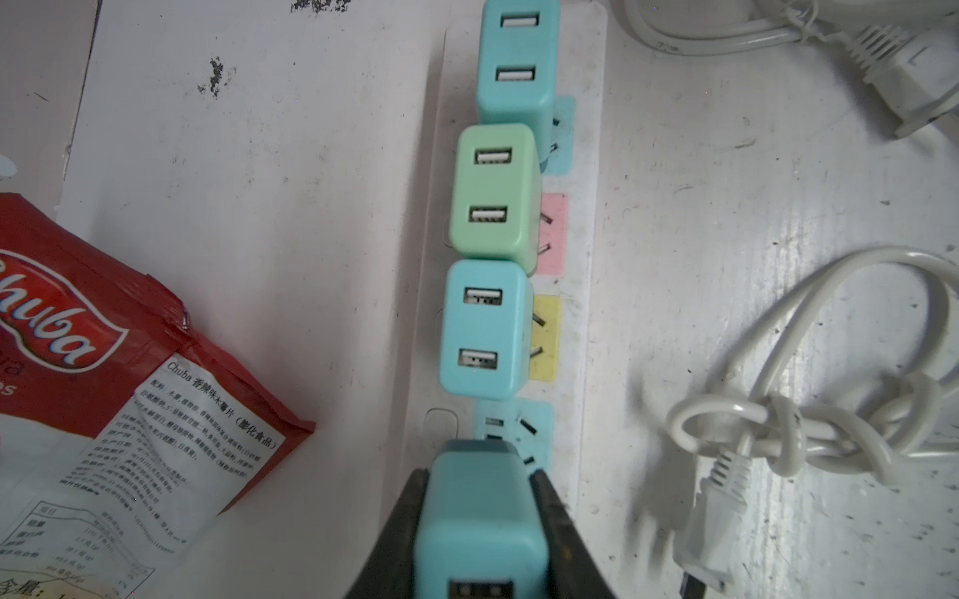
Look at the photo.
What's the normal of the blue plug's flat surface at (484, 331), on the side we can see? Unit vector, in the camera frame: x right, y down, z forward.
(-0.17, -0.10, -0.98)
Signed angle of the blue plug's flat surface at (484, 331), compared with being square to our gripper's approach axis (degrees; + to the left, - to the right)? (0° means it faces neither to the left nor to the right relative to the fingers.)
13
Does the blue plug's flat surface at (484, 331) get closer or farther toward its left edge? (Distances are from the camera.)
farther
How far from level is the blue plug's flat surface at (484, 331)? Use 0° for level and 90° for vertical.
3°
